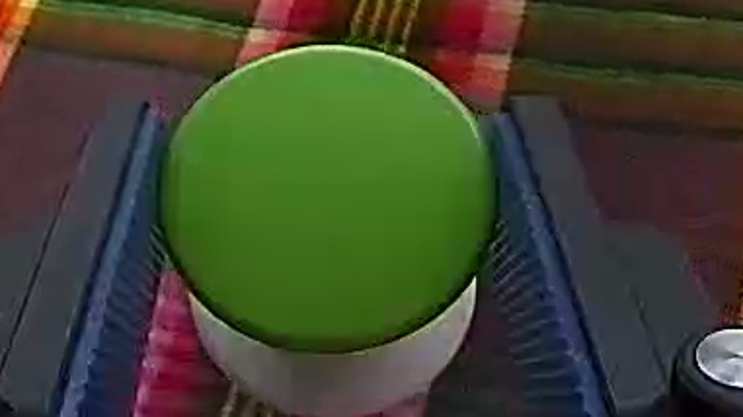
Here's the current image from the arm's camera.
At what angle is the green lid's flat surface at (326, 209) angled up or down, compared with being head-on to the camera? 21 deg up
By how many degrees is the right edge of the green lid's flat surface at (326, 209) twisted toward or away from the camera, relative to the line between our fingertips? 9 deg toward
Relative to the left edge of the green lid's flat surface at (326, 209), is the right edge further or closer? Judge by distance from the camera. Closer
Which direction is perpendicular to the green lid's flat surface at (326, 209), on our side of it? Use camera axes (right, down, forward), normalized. (-0.11, -0.35, -0.93)
